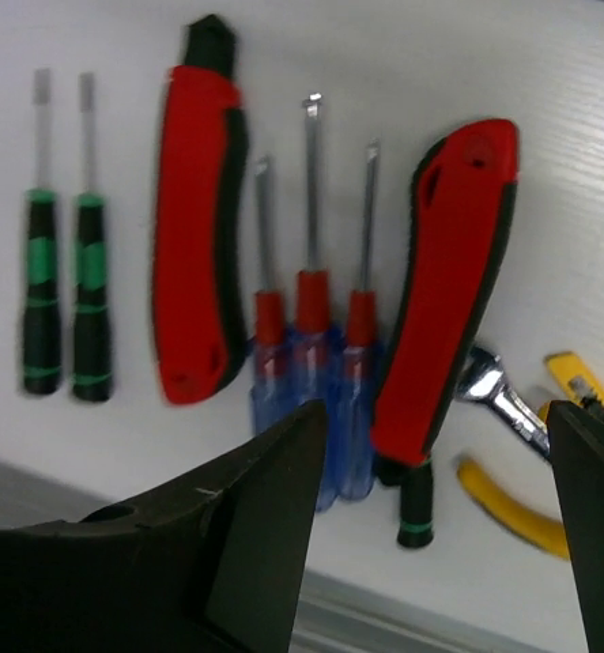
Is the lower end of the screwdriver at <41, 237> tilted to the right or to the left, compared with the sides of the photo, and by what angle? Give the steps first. Ends: lower <40, 395>; upper <42, 68>
Result: 0 degrees
